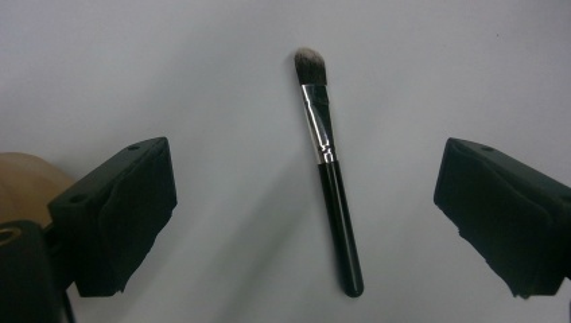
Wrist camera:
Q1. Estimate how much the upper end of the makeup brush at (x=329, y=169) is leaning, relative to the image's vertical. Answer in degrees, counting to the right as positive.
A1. -11

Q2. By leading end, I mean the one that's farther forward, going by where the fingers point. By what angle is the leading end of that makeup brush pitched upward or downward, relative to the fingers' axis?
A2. 67 degrees up.

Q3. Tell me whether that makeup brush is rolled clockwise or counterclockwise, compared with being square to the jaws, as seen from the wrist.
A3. CCW.

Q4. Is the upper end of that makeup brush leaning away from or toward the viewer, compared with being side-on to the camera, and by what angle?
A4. 3 degrees away.

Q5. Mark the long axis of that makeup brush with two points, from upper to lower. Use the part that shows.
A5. (x=305, y=47) and (x=354, y=297)

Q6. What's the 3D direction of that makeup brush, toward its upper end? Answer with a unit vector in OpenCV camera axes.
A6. (-0.18, -0.98, 0.09)

